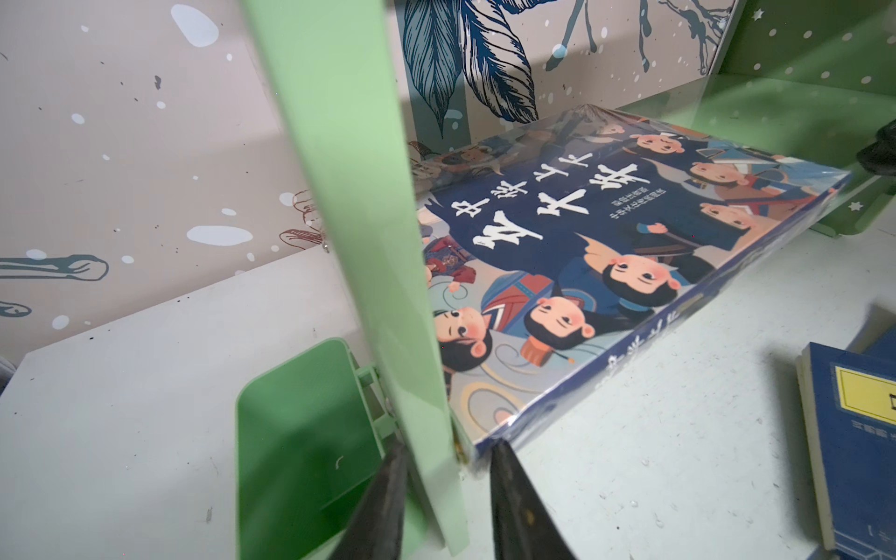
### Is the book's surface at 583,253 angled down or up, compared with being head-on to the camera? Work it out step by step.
Normal (right, down, forward): (-0.10, -0.72, -0.69)
Result: up

